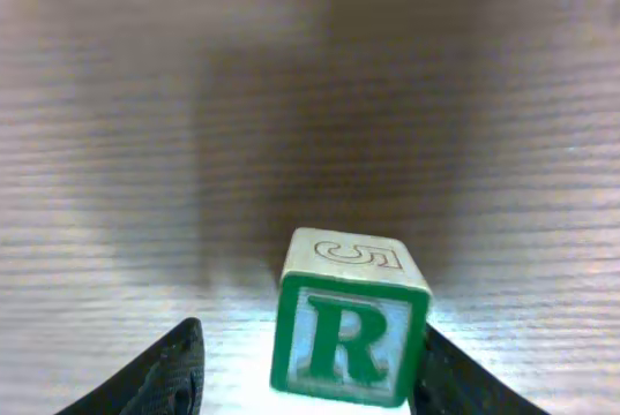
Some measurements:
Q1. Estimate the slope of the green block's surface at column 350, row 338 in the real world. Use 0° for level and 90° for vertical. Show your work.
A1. Normal (right, down, forward): [-0.01, 0.15, -0.99]
Up: [-0.05, 0.24, -0.97]
Result: 6 degrees

